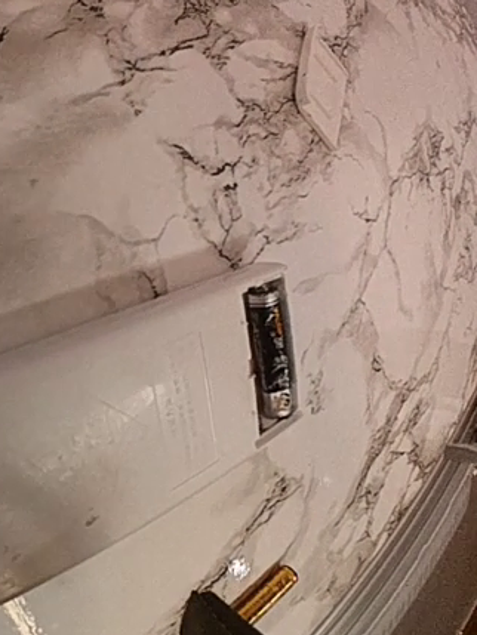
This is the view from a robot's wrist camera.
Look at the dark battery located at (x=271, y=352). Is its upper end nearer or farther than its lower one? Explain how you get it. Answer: Ends: upper (x=260, y=286); lower (x=279, y=418)
Axis, lower to upper (right, down, forward): (-0.17, -0.92, -0.36)
Result: nearer
